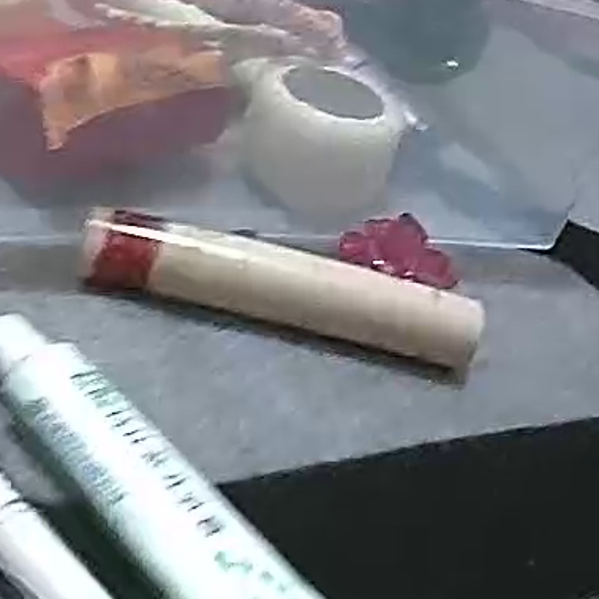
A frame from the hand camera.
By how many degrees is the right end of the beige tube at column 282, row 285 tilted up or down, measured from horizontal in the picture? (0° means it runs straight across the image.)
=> 15° down
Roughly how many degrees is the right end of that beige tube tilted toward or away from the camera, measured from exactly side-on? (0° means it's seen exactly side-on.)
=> 6° away from the camera
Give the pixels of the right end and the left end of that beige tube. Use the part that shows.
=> column 480, row 341 and column 82, row 237
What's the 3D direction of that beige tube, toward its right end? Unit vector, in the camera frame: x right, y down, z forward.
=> (0.96, 0.25, 0.12)
